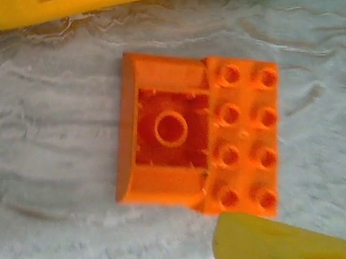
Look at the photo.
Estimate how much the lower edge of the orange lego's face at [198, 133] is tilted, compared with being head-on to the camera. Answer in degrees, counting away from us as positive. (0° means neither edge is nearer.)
-2

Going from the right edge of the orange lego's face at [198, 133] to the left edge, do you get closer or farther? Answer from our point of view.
Closer

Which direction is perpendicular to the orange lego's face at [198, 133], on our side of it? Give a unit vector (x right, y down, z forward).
[0.42, -0.04, -0.91]

